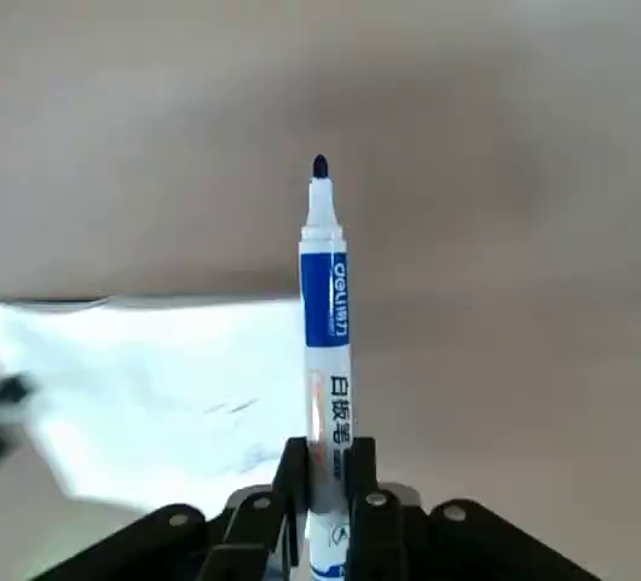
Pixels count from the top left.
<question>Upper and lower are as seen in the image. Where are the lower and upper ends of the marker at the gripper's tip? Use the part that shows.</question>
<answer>(334, 580) and (319, 155)</answer>
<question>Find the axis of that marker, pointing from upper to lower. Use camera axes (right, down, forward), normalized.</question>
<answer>(0.03, 1.00, 0.03)</answer>
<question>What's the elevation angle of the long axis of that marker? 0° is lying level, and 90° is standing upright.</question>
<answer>26°</answer>
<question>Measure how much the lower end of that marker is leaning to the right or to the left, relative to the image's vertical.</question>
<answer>2° to the right</answer>
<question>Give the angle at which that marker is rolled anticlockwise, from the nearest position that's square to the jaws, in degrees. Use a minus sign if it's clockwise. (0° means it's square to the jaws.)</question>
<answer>1</answer>
